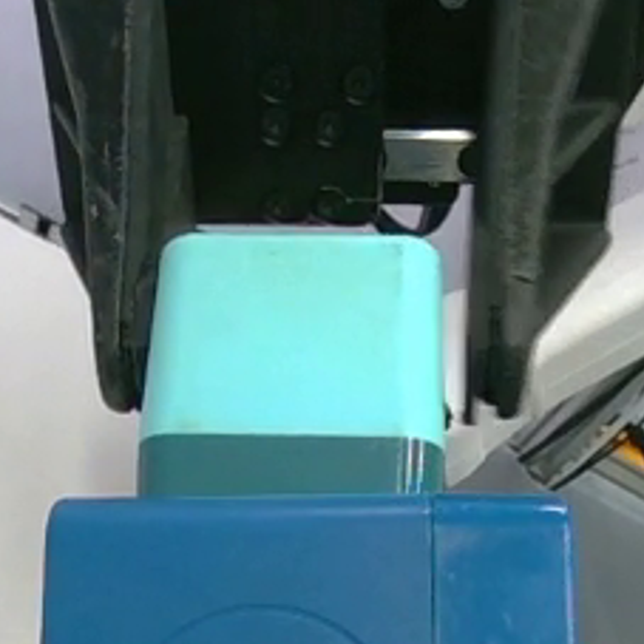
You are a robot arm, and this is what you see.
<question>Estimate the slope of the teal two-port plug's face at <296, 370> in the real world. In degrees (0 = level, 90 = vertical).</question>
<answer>43 degrees</answer>
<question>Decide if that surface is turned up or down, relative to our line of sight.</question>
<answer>up</answer>
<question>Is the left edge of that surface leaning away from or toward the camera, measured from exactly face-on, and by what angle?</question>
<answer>away by 3 degrees</answer>
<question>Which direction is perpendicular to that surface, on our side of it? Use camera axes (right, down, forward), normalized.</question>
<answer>(-0.03, -0.53, -0.85)</answer>
